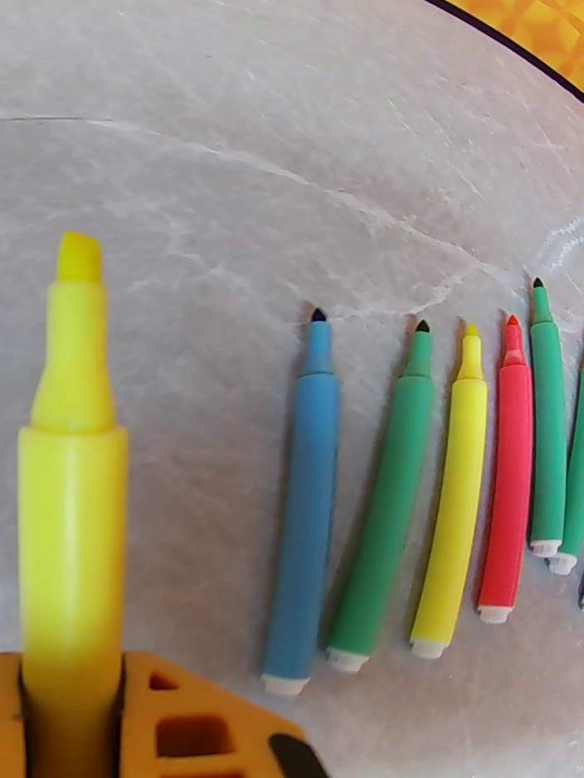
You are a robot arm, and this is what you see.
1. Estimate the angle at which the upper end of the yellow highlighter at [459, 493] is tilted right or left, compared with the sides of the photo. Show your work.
Ends: upper [469, 325]; lower [424, 657]
Result: Right by 8 degrees.
